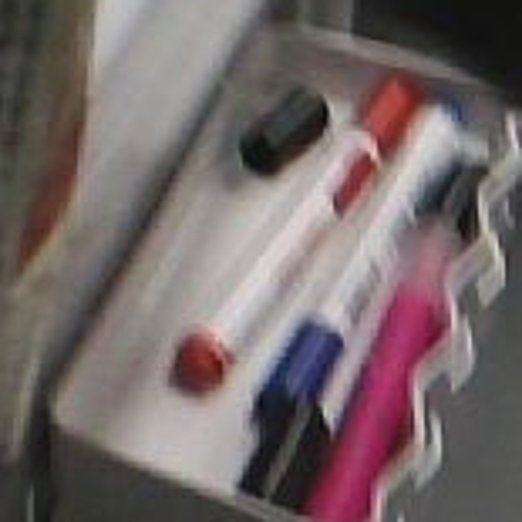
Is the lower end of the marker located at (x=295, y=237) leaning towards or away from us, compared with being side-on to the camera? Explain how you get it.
Ends: lower (x=181, y=386); upper (x=413, y=83)
Axis, upper to lower (right, down, forward): (-0.43, 0.58, -0.69)
Result: towards
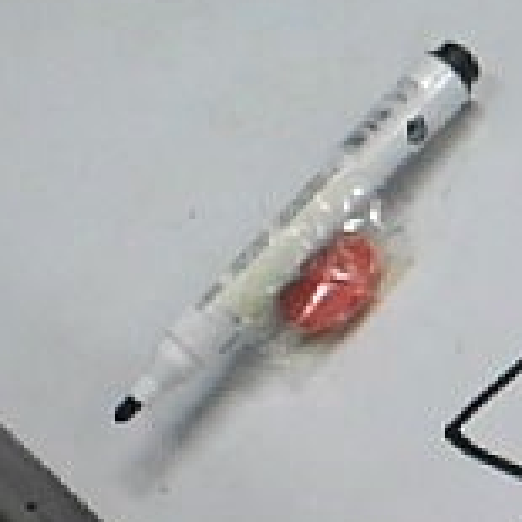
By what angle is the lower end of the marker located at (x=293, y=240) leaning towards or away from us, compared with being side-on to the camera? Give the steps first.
Ends: lower (x=120, y=423); upper (x=469, y=52)
Axis, upper to lower (right, down, forward): (-0.69, 0.73, -0.07)
Result: 5 degrees towards
